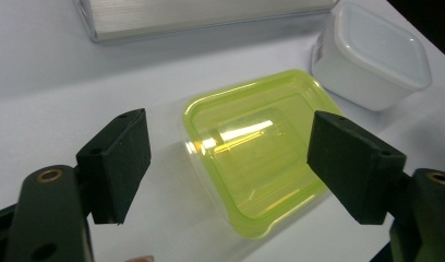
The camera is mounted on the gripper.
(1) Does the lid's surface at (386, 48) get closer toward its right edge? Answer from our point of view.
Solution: no
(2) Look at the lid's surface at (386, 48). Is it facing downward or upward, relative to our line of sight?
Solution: up
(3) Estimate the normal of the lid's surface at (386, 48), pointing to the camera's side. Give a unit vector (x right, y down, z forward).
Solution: (0.30, -0.45, -0.84)
